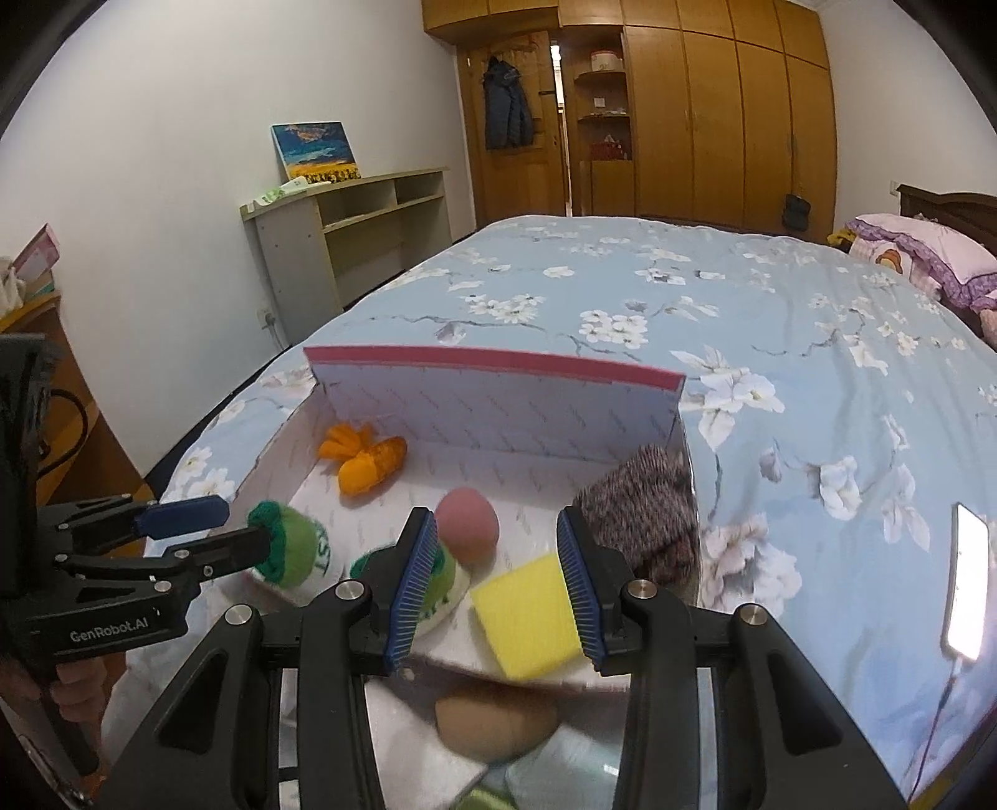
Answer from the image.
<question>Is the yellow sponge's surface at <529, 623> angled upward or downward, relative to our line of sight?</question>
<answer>upward</answer>
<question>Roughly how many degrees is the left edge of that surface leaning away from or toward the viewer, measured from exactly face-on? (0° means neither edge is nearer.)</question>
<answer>5° away from the viewer</answer>
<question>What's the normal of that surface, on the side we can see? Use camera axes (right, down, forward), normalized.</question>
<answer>(-0.15, -0.76, -0.63)</answer>
